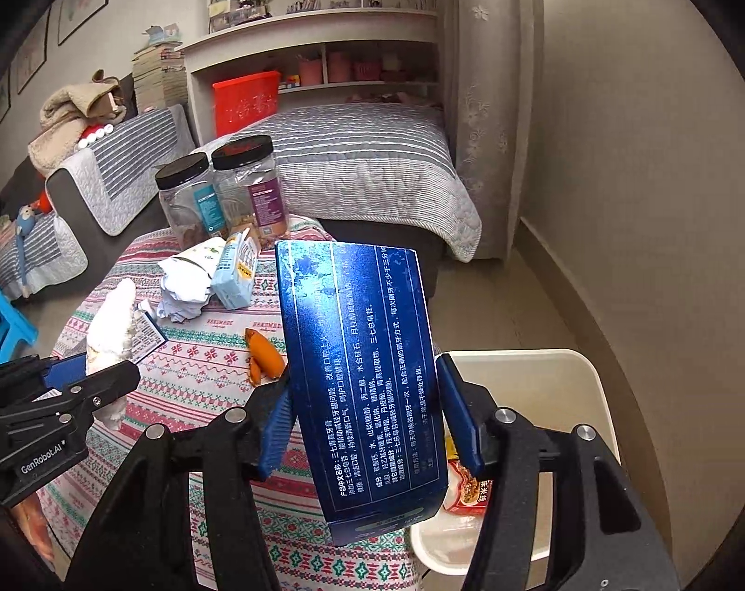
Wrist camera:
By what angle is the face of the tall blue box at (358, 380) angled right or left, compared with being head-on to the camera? 19 deg right
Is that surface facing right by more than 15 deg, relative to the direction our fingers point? yes
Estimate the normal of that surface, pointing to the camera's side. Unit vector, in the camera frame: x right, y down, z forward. x=0.37, y=-0.25, z=-0.89
